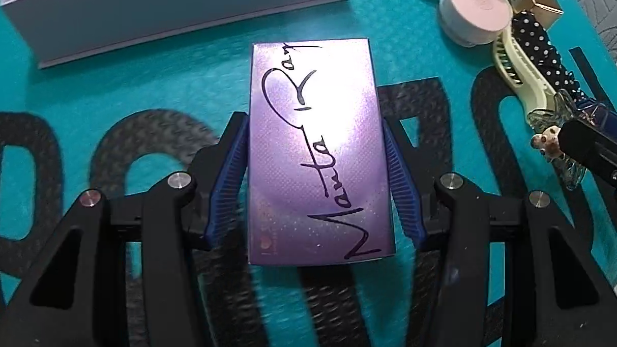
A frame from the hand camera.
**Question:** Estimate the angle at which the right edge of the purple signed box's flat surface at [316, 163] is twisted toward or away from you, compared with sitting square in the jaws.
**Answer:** 0°

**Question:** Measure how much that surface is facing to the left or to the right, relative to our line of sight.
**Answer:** 1° right

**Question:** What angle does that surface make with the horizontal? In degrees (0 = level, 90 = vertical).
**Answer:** 9°

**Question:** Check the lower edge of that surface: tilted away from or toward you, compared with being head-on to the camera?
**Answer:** Toward

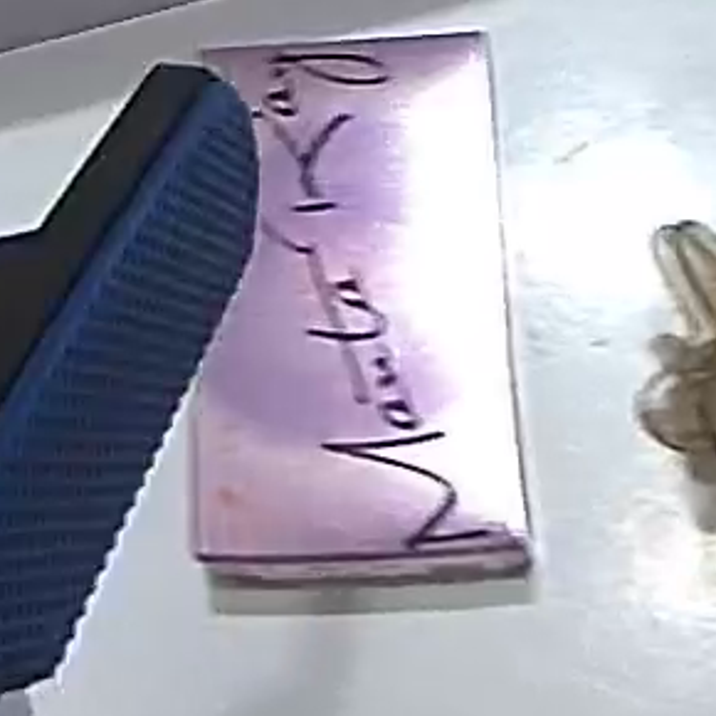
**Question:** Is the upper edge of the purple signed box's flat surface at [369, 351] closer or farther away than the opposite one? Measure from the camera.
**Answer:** Farther away

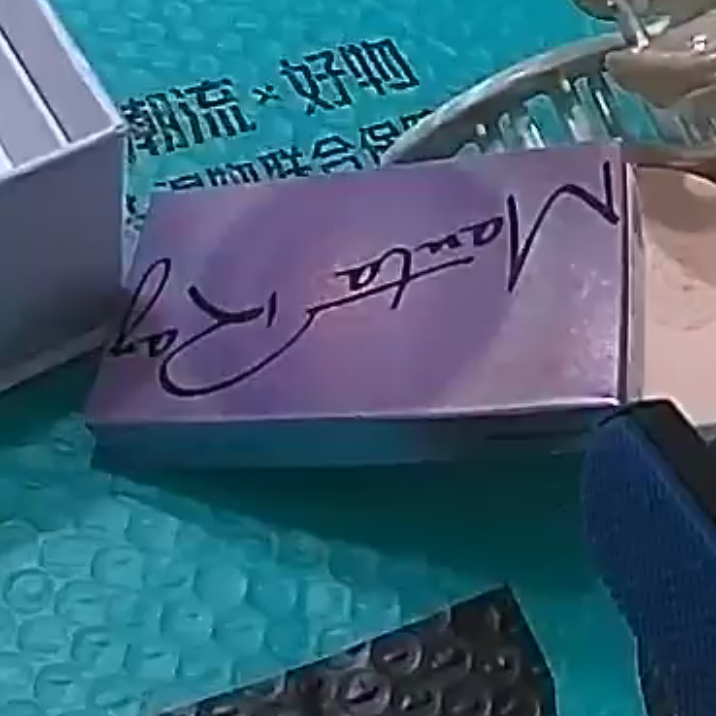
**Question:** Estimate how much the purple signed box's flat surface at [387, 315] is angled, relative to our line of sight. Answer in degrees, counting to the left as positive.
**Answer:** 19

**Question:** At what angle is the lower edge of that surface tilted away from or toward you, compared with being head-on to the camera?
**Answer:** 32° toward

